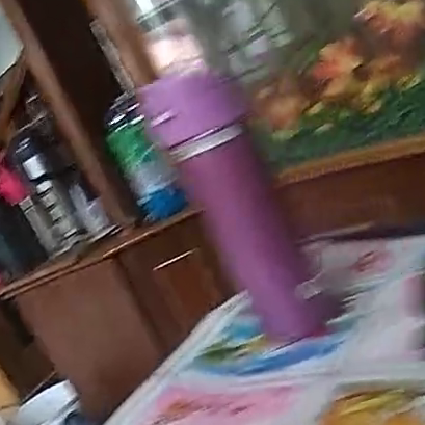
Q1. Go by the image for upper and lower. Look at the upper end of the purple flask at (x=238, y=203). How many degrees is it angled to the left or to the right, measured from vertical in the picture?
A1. Left by 26°.

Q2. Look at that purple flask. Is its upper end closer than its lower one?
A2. Yes.

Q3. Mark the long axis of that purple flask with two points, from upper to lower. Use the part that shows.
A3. (x=171, y=72) and (x=301, y=338)

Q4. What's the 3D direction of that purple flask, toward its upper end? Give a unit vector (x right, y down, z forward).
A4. [-0.43, -0.89, -0.16]

